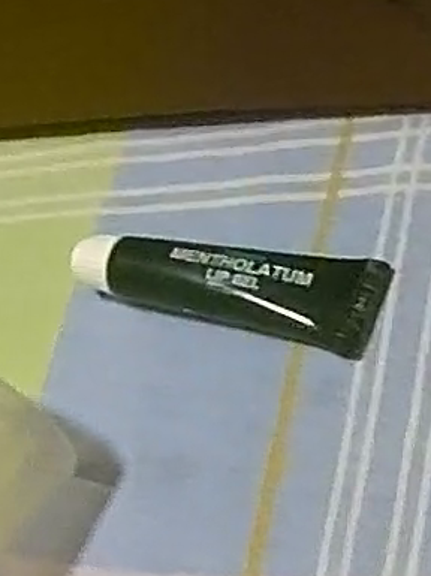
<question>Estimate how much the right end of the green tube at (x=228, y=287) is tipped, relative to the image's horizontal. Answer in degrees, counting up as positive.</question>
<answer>-10</answer>
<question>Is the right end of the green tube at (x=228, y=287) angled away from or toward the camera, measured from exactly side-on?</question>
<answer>Toward.</answer>
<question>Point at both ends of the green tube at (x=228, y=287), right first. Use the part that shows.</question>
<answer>(x=386, y=315) and (x=71, y=260)</answer>
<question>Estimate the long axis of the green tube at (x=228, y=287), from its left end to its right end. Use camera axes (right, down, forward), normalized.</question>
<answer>(0.87, 0.16, -0.46)</answer>
